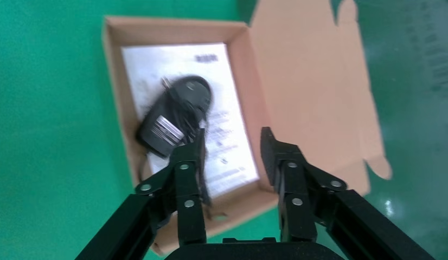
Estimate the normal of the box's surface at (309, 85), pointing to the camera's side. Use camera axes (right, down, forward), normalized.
x=0.43, y=-0.11, z=-0.89
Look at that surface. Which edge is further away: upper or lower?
upper
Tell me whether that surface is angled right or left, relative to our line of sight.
right
